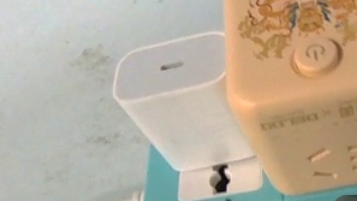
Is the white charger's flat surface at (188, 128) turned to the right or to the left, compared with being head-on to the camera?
Left
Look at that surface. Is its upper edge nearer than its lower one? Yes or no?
Yes
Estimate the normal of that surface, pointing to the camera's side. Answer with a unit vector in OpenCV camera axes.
(-0.14, 0.71, -0.69)
